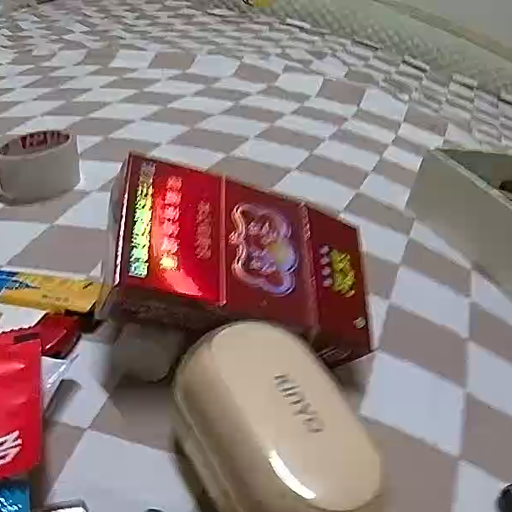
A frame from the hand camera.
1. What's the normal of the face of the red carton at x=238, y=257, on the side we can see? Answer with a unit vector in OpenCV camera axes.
x=0.44, y=-0.56, z=-0.70
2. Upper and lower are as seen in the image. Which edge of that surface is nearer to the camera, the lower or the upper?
The lower edge
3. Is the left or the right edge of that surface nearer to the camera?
The left edge
